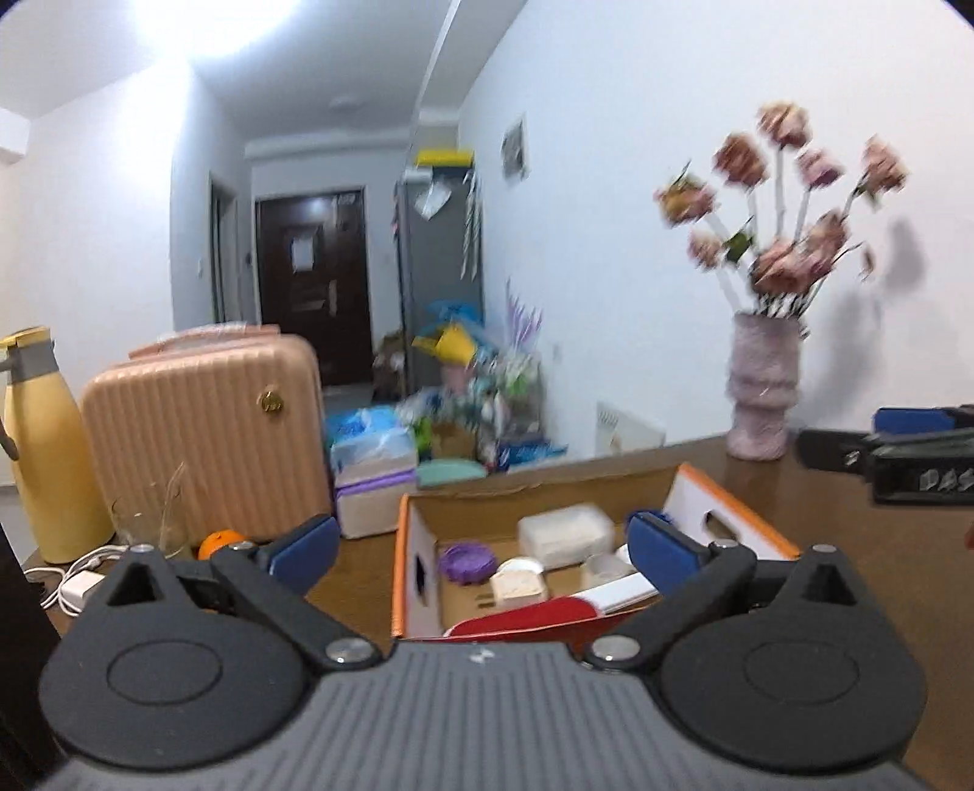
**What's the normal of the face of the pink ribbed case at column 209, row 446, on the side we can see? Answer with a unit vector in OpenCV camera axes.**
x=0.34, y=0.18, z=-0.92

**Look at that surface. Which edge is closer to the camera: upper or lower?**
The upper edge.

